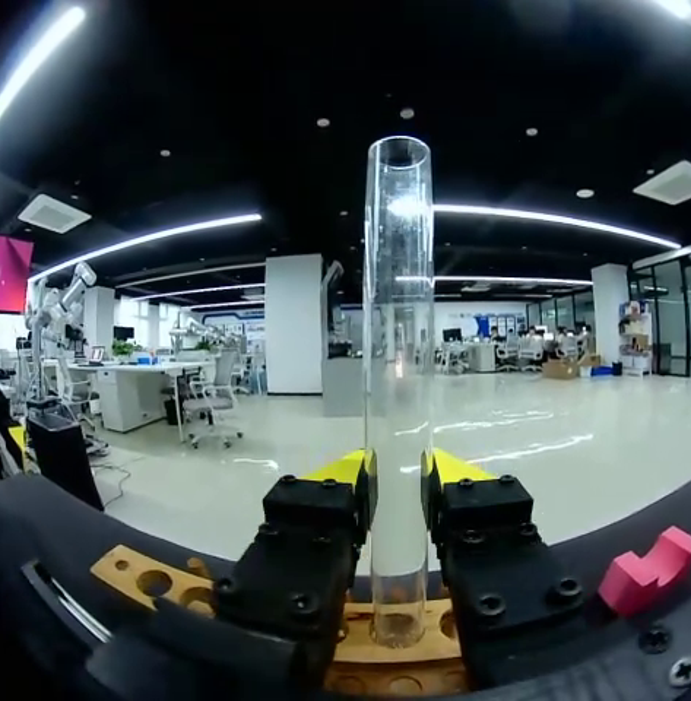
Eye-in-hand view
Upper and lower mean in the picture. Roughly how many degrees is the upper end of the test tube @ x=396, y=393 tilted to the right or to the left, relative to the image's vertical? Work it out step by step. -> Ends: upper x=398, y=136; lower x=400, y=644
Result: 0 deg
